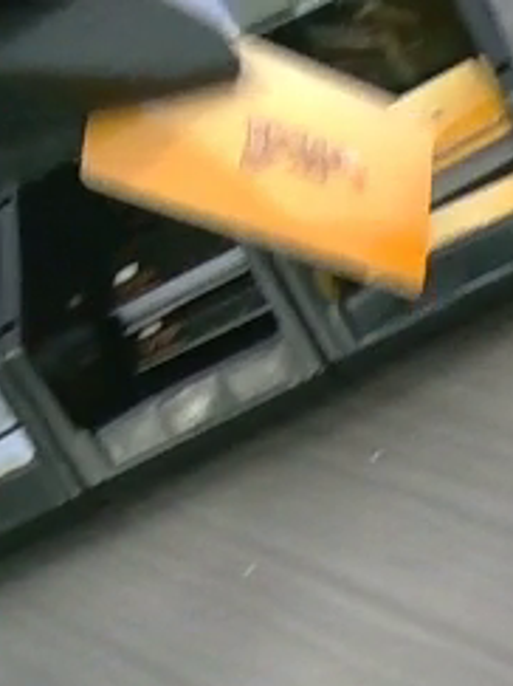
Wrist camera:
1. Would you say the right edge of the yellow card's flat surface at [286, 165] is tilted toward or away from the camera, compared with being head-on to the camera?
away from the camera
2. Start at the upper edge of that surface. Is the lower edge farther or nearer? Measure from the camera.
nearer
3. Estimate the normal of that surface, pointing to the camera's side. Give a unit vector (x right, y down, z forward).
[0.26, -0.33, -0.91]
